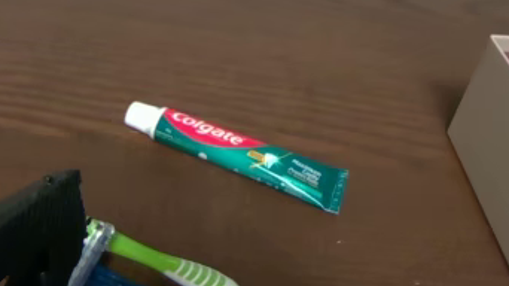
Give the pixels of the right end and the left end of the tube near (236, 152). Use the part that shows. (344, 194) and (128, 108)
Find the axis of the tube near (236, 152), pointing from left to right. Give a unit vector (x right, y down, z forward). [0.92, 0.36, -0.12]
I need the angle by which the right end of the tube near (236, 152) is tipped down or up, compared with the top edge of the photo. Down by 22°.
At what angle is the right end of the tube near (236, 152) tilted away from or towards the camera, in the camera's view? Towards the camera by 9°.
